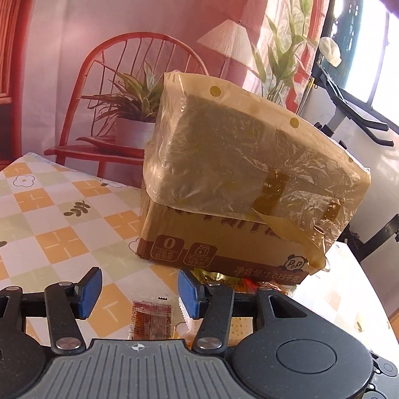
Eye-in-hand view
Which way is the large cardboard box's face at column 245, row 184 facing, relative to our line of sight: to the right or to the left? To the right.
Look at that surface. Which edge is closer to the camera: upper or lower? The upper edge.
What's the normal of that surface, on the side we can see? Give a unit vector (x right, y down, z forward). x=0.12, y=0.53, z=-0.84
